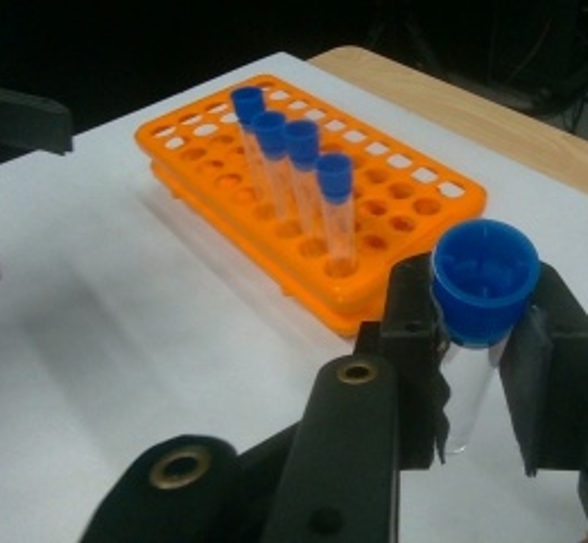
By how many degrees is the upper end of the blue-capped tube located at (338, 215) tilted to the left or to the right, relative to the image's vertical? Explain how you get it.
Ends: upper (332, 154); lower (344, 275)
Result: 6° left
